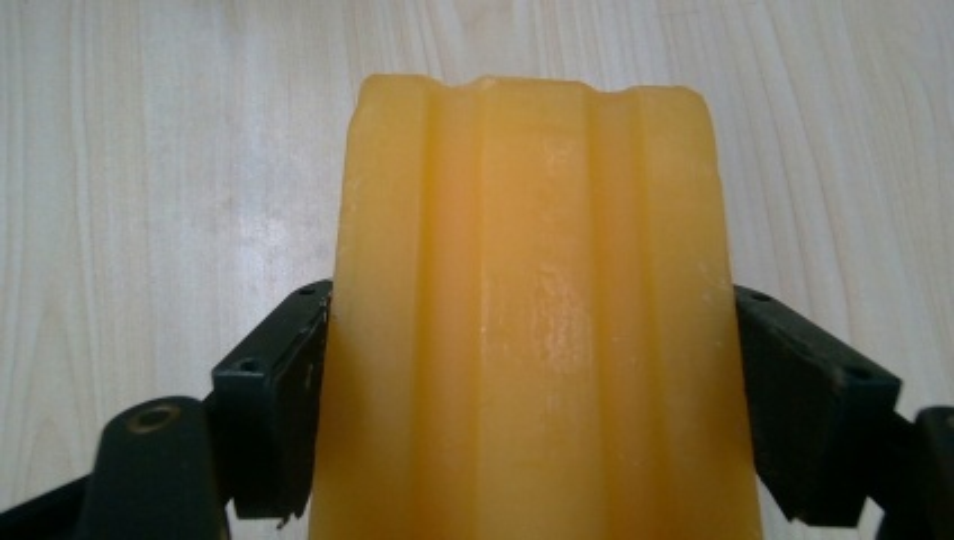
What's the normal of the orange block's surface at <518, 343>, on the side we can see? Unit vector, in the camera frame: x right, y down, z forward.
x=0.00, y=-0.21, z=-0.98
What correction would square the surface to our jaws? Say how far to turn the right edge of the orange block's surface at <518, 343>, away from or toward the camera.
Turn it away from the camera by 1 deg.
